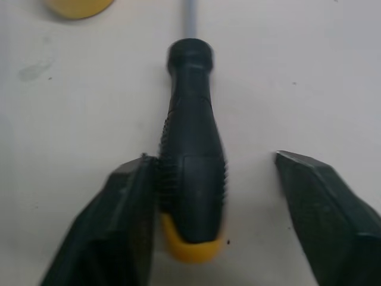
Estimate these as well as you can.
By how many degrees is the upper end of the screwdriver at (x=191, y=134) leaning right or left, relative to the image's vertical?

Left by 1 degree

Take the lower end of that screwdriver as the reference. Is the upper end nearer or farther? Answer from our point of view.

Farther

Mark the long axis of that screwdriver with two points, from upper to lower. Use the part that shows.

(x=189, y=0) and (x=193, y=263)

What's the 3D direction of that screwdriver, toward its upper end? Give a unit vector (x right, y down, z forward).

x=-0.01, y=-0.90, z=0.43

